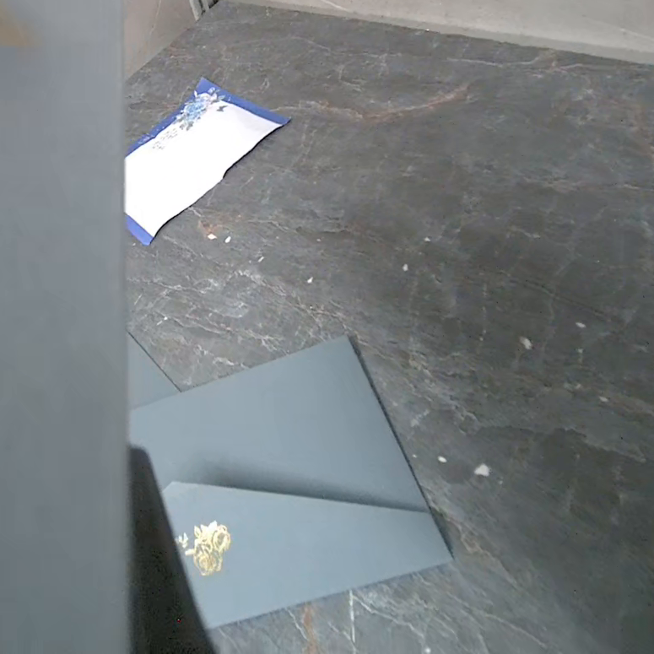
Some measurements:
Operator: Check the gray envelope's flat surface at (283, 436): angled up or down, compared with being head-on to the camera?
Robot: up
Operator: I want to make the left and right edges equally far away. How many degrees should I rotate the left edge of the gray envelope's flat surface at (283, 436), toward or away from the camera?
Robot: turn it 12° toward the camera
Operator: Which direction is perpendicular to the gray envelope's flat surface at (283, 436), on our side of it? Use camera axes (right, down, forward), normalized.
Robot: x=-0.14, y=-0.54, z=-0.83
